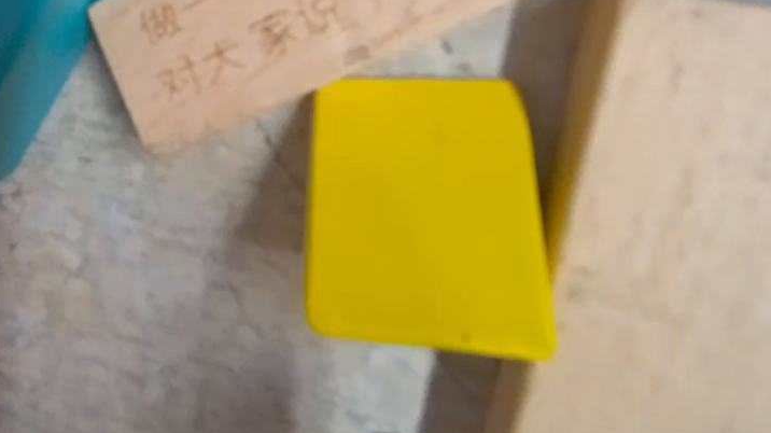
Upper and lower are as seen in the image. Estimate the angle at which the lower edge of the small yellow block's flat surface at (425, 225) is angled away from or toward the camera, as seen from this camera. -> 7° toward
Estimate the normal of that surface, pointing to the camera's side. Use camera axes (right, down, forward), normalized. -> x=-0.02, y=-0.13, z=-0.99
